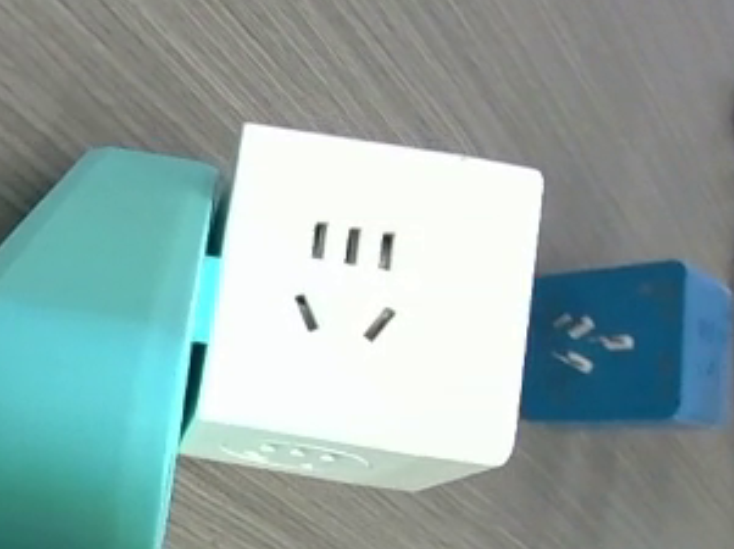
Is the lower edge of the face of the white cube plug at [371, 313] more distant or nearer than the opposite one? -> nearer
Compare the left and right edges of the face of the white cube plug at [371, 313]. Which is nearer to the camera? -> the left edge
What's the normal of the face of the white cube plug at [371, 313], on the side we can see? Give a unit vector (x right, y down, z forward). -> (0.28, -0.33, -0.90)
